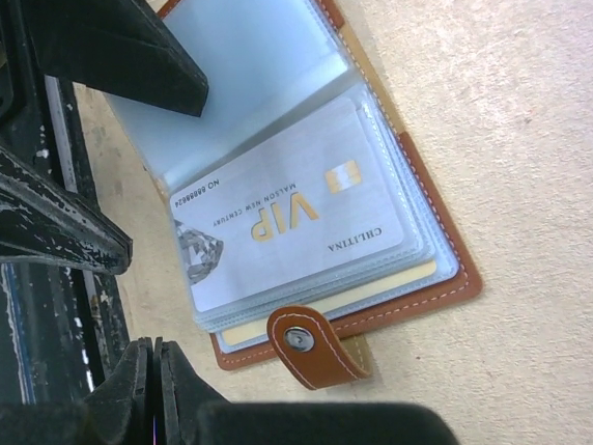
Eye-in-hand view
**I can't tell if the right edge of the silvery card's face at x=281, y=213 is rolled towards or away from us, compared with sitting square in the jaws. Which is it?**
Towards.

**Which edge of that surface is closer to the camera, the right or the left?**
Right.

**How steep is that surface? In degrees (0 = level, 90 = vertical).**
3°.

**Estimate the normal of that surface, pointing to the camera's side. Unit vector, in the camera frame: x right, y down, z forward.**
x=-0.44, y=-0.10, z=-0.89

